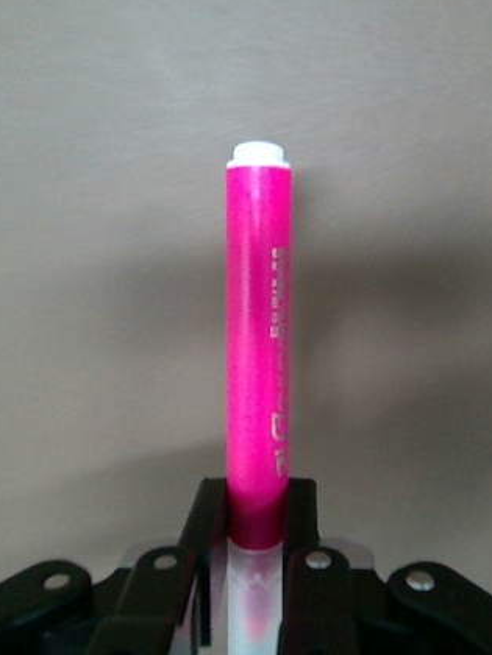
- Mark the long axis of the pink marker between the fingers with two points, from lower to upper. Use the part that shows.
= (258, 548) and (256, 142)
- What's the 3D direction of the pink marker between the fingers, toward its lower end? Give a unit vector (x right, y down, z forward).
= x=0.01, y=0.97, z=0.24
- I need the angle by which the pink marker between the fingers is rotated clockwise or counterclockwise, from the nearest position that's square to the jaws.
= 1 deg clockwise
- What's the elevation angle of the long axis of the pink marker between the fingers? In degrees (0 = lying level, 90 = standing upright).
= 1 deg
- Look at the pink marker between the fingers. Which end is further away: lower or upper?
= the lower end
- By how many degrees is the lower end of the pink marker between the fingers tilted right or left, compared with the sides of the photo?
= 0 deg
